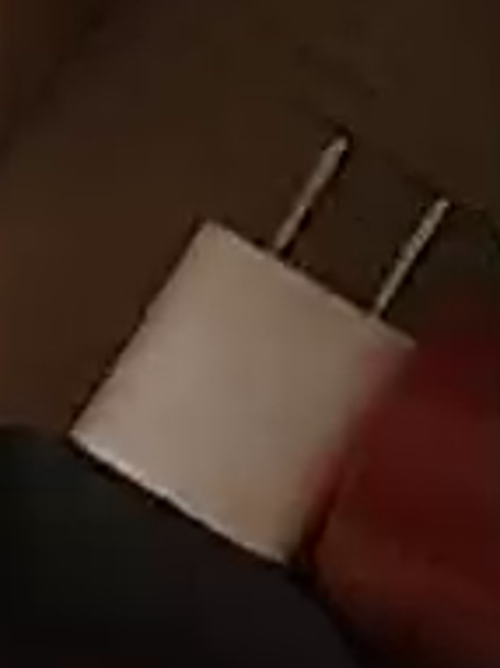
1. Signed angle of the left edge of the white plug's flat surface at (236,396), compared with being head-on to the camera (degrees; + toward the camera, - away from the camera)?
-13
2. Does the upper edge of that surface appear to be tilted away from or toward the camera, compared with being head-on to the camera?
Away
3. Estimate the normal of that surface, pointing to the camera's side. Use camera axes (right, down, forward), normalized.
x=-0.21, y=-0.19, z=-0.96
